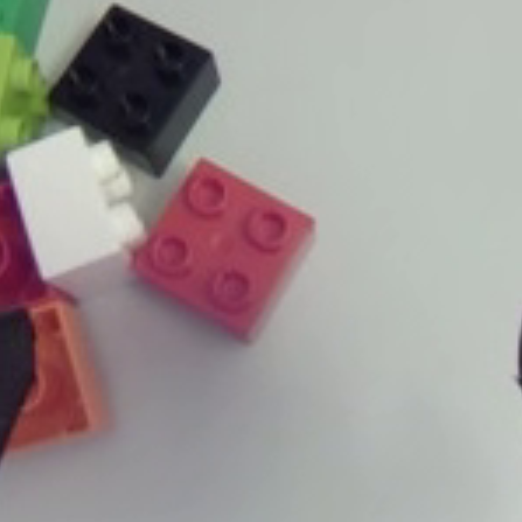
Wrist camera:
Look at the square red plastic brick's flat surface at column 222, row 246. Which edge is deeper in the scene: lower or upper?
Upper.

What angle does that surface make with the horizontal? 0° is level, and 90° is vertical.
3°.

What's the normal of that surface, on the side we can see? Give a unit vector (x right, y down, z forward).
[-0.02, -0.19, -0.98]

